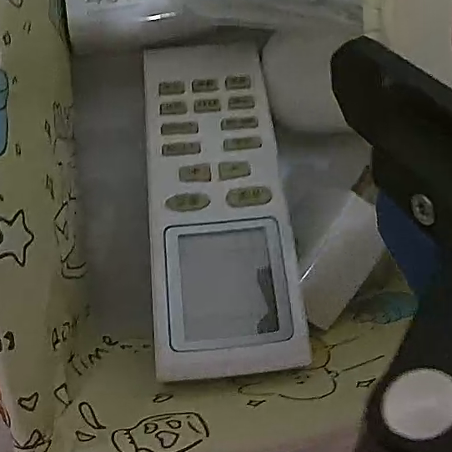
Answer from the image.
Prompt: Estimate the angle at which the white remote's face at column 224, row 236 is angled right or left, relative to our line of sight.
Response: right by 3°

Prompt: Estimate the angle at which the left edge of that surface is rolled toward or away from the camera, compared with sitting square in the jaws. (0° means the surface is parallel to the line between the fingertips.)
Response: away by 4°

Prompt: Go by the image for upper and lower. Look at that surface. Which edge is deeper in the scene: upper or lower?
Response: upper

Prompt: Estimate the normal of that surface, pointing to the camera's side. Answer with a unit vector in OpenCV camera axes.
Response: (0.05, -0.33, -0.94)

